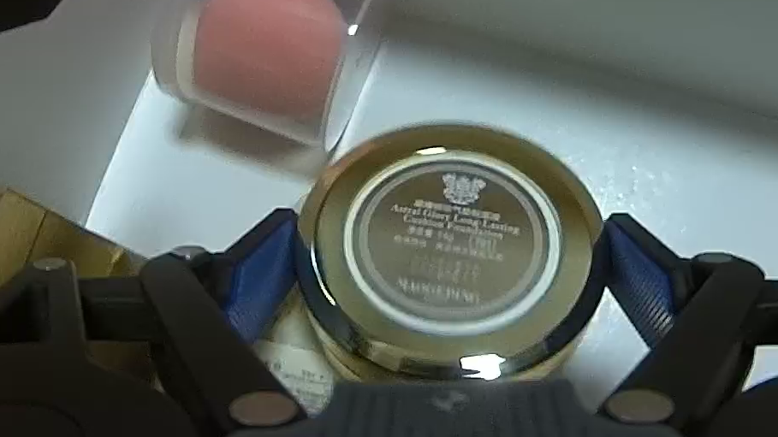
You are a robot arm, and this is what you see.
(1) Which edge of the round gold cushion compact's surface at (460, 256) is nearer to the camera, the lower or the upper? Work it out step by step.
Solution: Normal (right, down, forward): [-0.06, -0.46, -0.89]
Result: the lower edge
